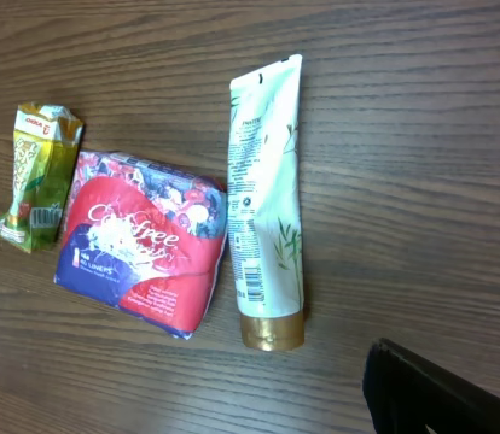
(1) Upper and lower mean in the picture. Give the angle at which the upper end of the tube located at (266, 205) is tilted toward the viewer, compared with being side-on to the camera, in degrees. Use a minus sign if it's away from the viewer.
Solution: -2
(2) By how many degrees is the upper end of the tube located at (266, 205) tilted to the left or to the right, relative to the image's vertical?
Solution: 2° left
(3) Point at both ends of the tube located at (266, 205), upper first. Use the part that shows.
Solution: (260, 58) and (271, 350)
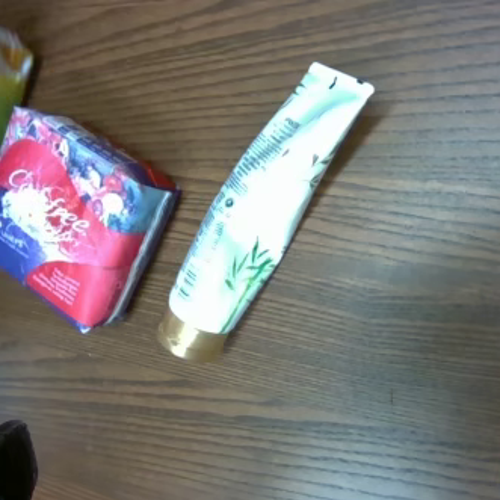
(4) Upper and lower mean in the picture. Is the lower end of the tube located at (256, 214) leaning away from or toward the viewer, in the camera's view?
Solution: Away
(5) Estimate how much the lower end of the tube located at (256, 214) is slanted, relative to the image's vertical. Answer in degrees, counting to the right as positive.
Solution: -30
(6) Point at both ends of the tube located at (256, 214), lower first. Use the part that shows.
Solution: (177, 355) and (341, 66)
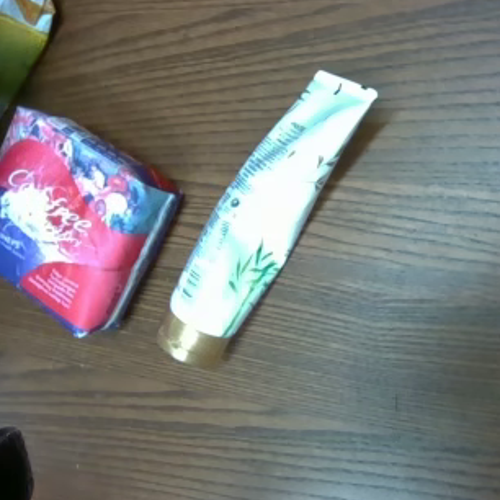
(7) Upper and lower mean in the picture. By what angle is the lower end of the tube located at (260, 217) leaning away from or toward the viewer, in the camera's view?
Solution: 6° away
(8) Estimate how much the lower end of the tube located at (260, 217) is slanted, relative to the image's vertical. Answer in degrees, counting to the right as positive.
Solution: -31
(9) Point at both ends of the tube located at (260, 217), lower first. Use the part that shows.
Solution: (177, 358) and (346, 72)
